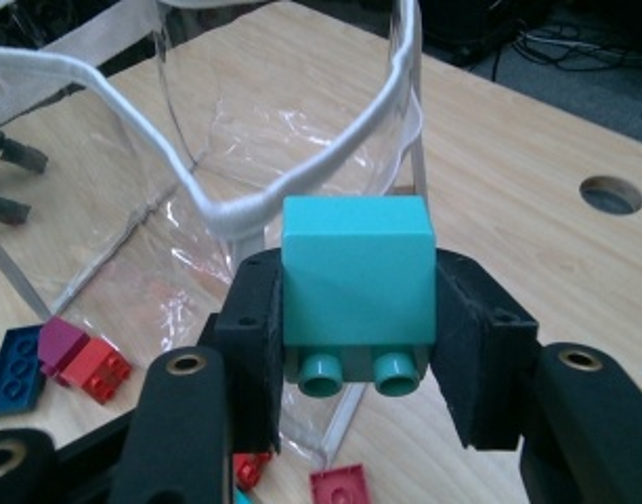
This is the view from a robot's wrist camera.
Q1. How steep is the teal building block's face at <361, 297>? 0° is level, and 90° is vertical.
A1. 39 degrees

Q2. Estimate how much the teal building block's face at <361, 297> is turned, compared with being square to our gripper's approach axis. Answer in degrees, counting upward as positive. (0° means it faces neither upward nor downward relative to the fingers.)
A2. 17

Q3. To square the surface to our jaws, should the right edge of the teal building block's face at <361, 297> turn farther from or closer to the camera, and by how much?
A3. Turn it closer to the camera by 1 degree

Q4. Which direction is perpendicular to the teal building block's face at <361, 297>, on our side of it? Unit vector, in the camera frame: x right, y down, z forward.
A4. [0.03, 0.01, -1.00]

